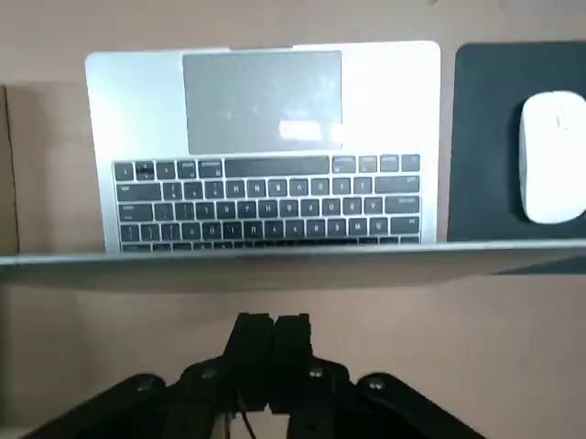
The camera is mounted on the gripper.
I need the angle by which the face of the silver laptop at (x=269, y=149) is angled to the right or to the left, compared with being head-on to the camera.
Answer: 5° to the left
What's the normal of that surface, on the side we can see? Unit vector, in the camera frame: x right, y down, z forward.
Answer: x=-0.02, y=0.13, z=-0.99
